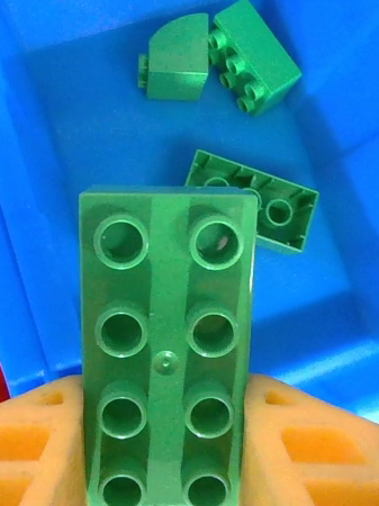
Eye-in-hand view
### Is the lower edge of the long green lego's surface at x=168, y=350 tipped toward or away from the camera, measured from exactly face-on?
away

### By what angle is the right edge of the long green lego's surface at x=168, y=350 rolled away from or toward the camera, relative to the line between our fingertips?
0°

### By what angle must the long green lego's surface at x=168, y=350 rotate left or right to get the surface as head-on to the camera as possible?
0°

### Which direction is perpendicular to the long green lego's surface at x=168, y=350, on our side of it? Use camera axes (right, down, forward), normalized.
x=0.05, y=0.15, z=-0.99

